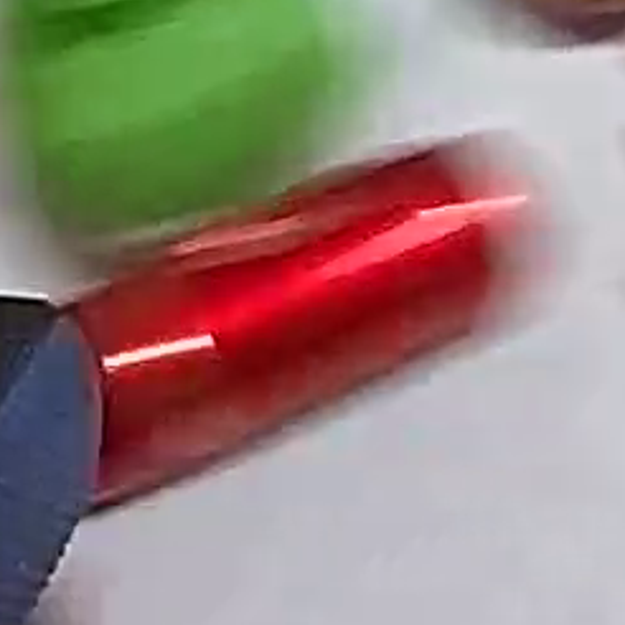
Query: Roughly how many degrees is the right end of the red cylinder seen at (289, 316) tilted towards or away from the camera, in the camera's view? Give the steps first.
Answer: Ends: right (515, 178); left (62, 448)
Axis, left to right (right, down, forward): [0.85, -0.52, 0.06]
Result: 3° away
